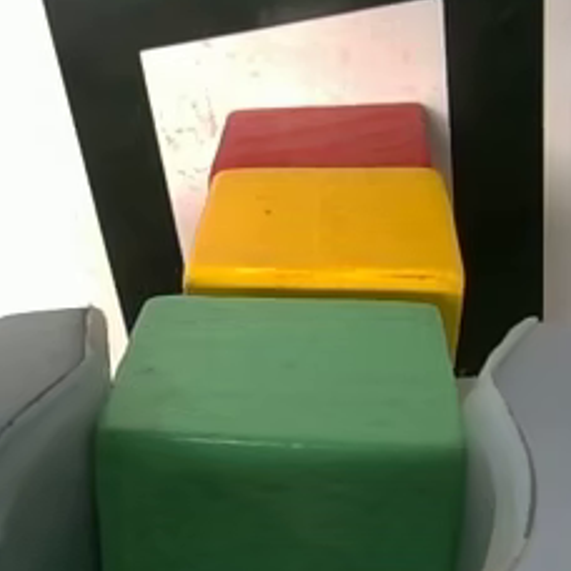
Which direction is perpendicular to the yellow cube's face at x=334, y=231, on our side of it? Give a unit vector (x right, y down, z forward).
[0.01, -0.89, -0.45]

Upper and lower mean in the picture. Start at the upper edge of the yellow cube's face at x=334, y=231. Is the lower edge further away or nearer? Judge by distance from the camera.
nearer

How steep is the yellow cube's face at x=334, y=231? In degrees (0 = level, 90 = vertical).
89°

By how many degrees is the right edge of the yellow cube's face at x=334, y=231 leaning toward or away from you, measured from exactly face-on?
away by 4°

